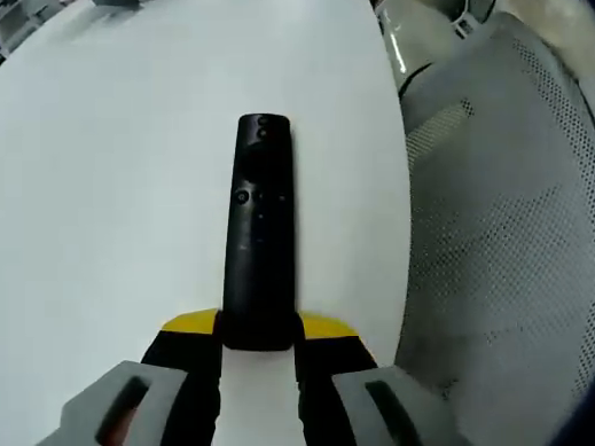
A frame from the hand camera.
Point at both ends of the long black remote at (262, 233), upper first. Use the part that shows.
(267, 114) and (256, 350)
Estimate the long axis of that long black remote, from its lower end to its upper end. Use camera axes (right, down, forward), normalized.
x=0.00, y=-0.97, z=0.23
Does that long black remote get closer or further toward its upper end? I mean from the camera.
Further
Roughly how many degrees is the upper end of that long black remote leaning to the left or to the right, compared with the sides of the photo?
To the right by 3 degrees
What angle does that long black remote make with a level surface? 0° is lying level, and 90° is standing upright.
5 degrees
